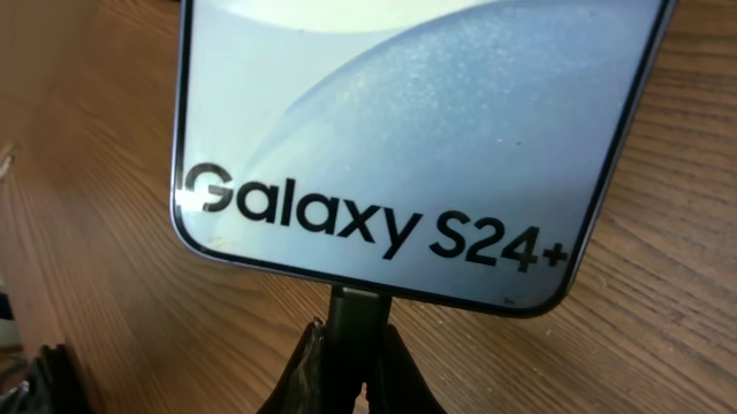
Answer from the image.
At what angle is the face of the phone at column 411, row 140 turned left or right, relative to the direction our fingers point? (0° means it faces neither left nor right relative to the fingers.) 4 degrees left.
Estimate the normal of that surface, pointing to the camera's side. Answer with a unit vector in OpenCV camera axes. x=-0.06, y=0.19, z=-0.98
